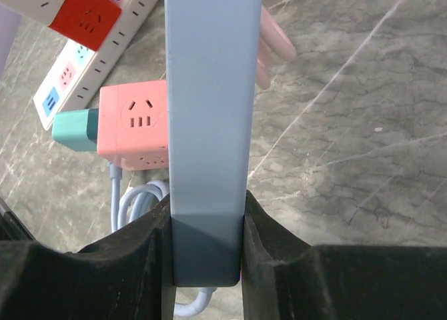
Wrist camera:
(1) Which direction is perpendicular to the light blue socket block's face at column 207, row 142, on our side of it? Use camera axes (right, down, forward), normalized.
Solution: x=-0.01, y=0.39, z=-0.92
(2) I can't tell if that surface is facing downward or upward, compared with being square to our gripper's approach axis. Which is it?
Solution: Upward.
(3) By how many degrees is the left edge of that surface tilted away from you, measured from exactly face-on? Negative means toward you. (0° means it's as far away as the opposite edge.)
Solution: 4
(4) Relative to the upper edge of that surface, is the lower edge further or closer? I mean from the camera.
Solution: Further.
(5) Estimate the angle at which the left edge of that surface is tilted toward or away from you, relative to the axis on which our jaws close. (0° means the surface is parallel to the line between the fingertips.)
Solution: Away from me by 1 deg.
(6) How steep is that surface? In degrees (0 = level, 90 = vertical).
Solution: 46 deg.
